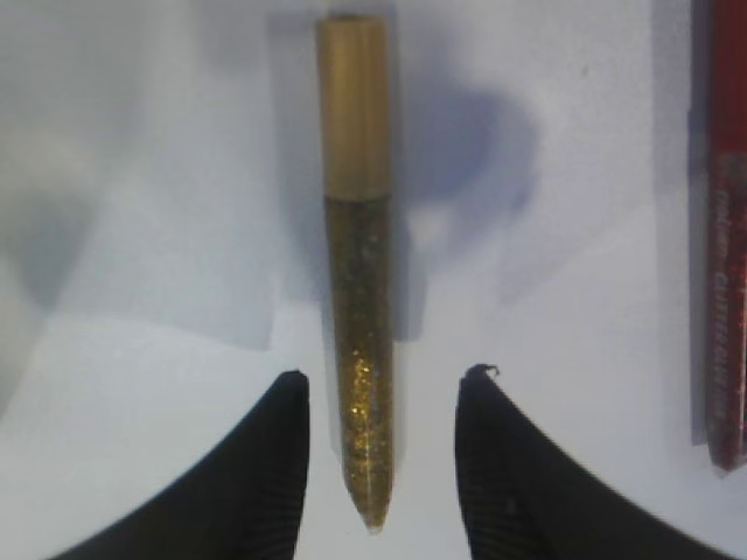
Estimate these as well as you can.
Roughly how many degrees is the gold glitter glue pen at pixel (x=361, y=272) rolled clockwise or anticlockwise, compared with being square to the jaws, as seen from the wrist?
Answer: anticlockwise by 2°
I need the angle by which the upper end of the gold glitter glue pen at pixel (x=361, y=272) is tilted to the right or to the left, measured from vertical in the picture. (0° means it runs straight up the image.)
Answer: to the left by 2°
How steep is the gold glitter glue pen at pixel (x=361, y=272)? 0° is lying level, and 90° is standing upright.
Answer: 4°
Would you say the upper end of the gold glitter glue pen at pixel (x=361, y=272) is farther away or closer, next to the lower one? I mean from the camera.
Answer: closer
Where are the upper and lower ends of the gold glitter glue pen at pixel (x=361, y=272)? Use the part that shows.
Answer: (x=352, y=16) and (x=371, y=532)
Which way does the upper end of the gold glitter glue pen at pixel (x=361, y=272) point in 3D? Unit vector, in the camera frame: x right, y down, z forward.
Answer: (-0.03, -0.90, -0.44)
